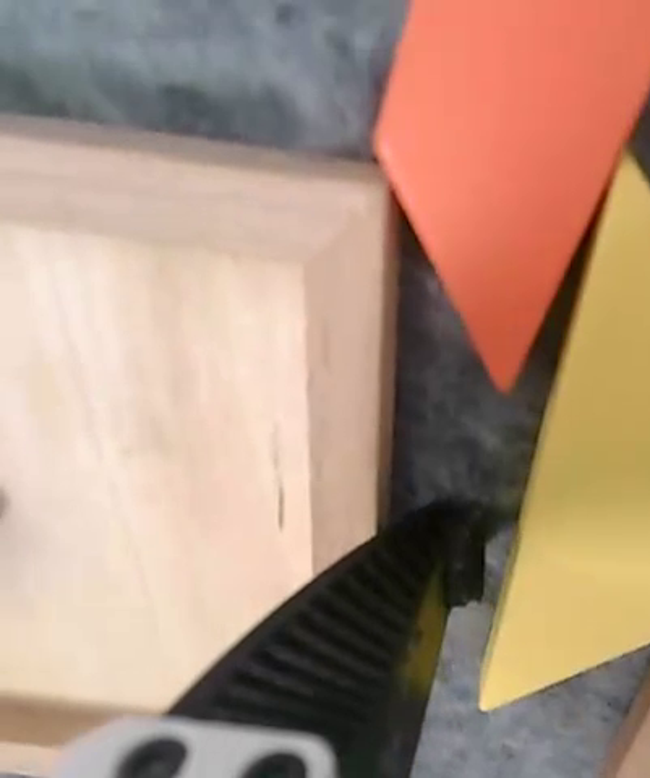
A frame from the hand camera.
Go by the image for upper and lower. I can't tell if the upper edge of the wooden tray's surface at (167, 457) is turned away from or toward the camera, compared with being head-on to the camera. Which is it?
Toward the camera
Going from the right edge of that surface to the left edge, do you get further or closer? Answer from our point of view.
Further
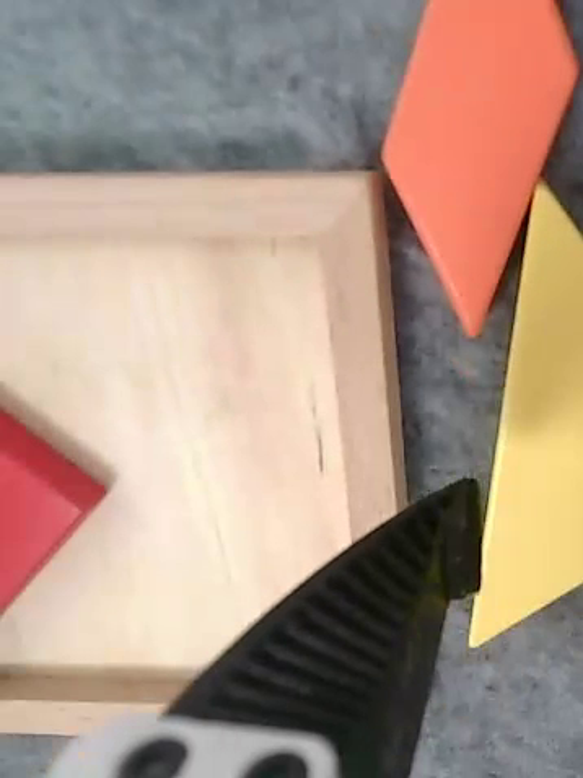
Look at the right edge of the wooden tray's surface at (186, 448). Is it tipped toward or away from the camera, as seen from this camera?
Toward the camera
